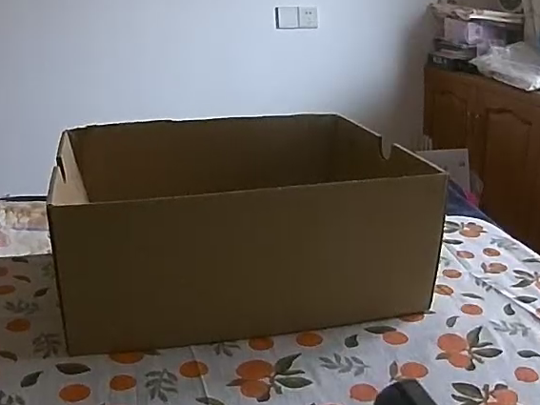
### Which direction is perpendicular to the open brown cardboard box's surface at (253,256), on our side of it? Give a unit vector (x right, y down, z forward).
[0.29, 0.37, -0.88]

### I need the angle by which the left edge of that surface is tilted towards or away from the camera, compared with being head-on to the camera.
17° towards the camera

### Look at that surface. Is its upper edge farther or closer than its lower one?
closer

